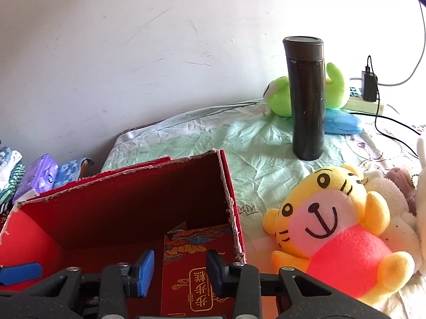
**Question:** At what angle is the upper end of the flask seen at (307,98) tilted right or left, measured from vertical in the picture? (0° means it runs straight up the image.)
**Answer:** 4 degrees left.

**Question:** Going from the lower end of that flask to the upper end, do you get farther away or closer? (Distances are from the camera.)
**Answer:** Closer.

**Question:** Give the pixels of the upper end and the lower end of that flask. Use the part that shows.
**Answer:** (300,36) and (308,161)

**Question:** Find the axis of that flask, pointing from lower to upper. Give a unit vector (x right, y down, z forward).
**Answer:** x=-0.24, y=-0.77, z=-0.59

